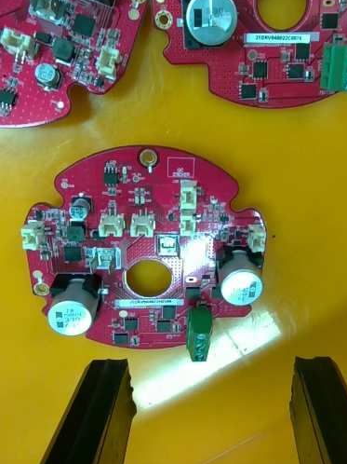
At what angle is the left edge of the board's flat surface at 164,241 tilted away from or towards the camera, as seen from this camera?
Away by 2 deg.
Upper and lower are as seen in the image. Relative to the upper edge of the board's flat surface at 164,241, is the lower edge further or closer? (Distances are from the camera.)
Further.
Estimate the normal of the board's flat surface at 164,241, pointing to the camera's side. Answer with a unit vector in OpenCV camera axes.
[-0.01, 0.45, -0.90]
